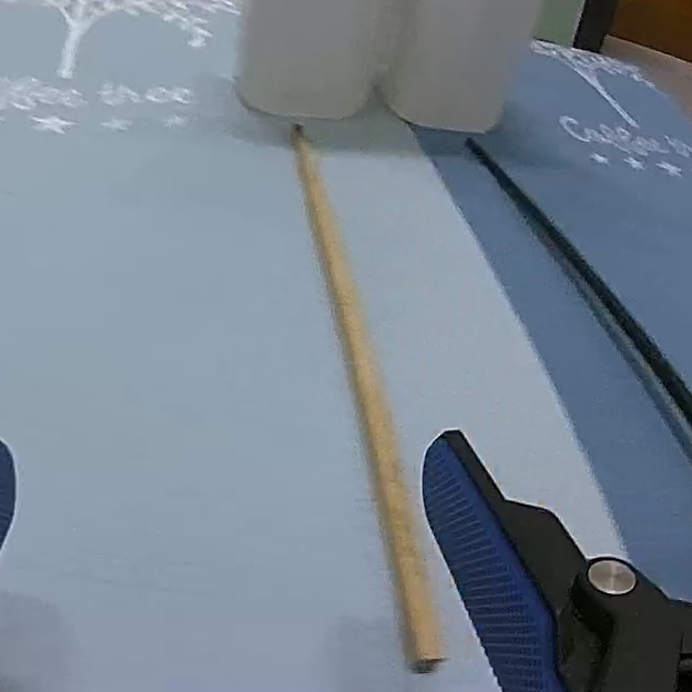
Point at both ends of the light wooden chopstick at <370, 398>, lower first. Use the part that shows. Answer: <430, 670> and <296, 126>
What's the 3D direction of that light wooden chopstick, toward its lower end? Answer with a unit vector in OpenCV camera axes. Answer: [0.18, 0.74, -0.65]
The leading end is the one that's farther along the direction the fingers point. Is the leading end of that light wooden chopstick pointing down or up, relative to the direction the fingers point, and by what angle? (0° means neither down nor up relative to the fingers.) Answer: Up by 25°.
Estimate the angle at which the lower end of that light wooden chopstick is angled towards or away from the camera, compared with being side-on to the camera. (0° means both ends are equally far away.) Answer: Towards the camera by 43°.
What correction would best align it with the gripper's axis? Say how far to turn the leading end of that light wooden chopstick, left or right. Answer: Turn it right by 3°.
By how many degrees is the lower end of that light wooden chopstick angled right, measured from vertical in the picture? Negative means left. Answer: 14
